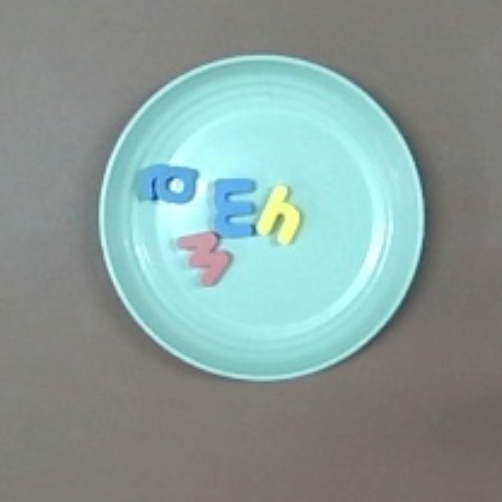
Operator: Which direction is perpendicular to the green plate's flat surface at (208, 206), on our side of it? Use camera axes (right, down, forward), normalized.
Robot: [-0.04, 0.03, -1.00]
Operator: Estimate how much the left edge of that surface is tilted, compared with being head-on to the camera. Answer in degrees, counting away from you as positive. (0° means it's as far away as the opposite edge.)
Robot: 5
